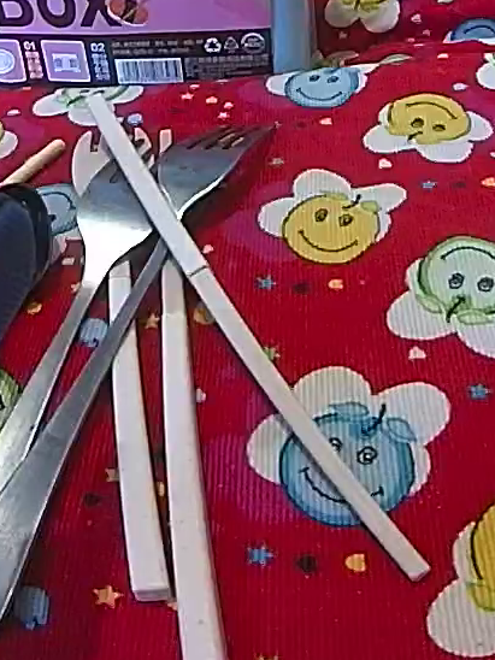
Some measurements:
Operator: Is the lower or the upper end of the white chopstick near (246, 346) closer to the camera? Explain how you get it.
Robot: Ends: upper (93, 96); lower (422, 577)
Axis, lower to upper (right, down, forward): x=-0.45, y=-0.68, z=0.58
Result: the lower end
